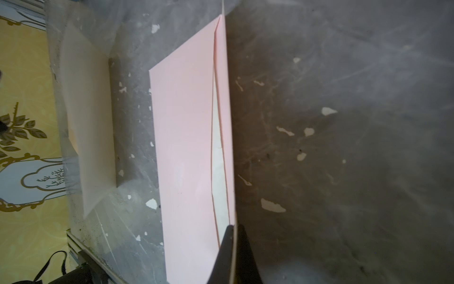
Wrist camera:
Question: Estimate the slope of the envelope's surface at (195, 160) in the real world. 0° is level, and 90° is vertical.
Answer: 2°

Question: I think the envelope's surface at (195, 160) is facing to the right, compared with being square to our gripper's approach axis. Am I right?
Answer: no

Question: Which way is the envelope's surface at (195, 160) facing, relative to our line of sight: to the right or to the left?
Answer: to the left

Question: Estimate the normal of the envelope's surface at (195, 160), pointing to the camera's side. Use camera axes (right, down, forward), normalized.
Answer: x=-0.62, y=0.06, z=-0.78

